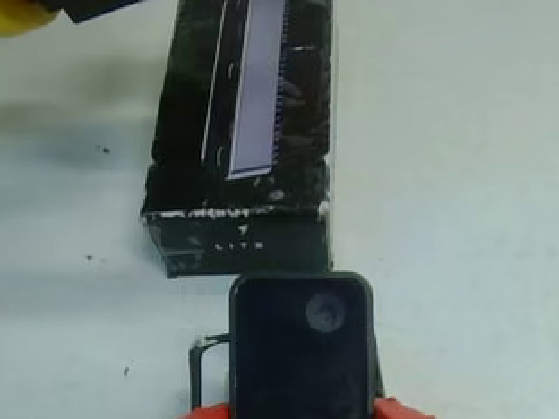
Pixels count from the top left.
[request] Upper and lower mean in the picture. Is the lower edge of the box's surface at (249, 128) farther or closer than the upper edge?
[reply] Closer.
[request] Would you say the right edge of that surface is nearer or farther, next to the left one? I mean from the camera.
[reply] Nearer.
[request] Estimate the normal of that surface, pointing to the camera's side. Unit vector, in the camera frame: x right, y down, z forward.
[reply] x=-0.13, y=-0.72, z=-0.69
